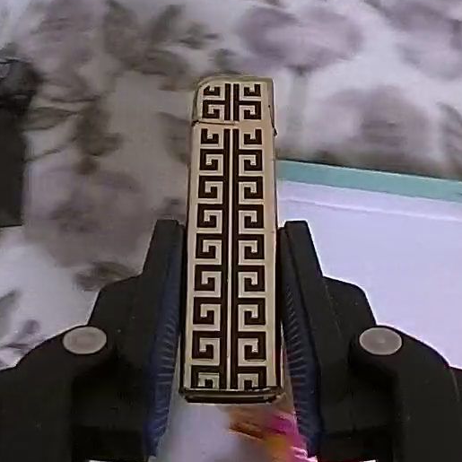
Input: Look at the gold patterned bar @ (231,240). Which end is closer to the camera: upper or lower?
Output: the lower end
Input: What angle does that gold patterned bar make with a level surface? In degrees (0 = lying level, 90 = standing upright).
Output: 7 degrees
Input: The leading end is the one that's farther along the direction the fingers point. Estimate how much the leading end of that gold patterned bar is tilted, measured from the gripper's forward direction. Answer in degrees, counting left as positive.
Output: -2
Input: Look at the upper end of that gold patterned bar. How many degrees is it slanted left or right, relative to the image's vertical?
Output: right by 2 degrees
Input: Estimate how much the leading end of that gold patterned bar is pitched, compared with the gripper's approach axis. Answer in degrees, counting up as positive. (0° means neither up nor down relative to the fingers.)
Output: 35
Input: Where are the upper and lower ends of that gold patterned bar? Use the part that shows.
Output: (235,75) and (226,403)
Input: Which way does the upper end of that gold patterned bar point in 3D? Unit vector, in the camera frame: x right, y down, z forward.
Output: [0.02, -0.90, 0.44]
